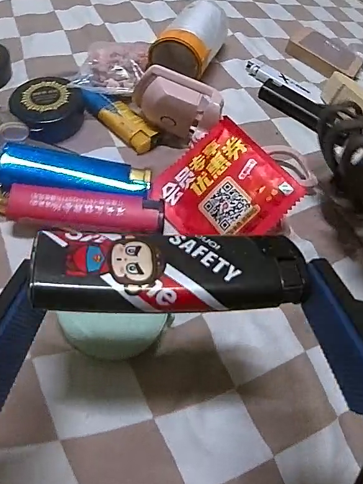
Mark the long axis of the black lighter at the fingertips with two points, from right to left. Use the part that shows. 306,271 and 30,268
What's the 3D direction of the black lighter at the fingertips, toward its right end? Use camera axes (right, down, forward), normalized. (0.98, 0.02, 0.19)
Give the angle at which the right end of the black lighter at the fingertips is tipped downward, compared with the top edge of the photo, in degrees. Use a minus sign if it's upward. 1
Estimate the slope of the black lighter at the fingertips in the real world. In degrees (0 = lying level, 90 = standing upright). 0°
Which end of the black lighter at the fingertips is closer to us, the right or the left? Left
